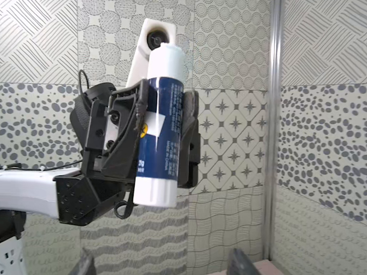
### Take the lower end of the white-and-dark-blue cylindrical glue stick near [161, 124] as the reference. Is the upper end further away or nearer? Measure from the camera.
Further away

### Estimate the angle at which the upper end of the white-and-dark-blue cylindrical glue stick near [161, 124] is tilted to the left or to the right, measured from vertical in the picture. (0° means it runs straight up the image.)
To the right by 4 degrees

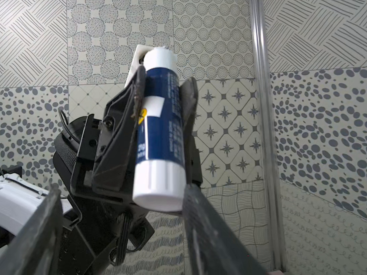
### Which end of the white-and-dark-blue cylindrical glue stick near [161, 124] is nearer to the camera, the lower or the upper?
The lower end

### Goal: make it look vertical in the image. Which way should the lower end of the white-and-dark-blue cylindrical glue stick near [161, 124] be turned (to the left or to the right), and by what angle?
0 degrees

